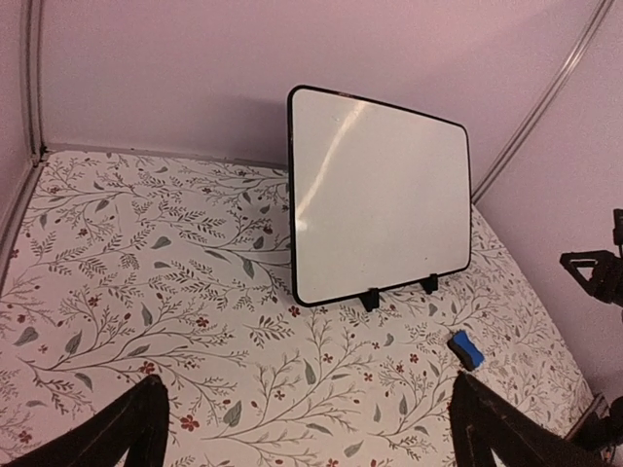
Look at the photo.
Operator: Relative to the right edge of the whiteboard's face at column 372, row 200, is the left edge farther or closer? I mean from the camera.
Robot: closer
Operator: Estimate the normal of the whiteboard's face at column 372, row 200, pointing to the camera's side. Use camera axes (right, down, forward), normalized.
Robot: (0.52, 0.07, -0.85)
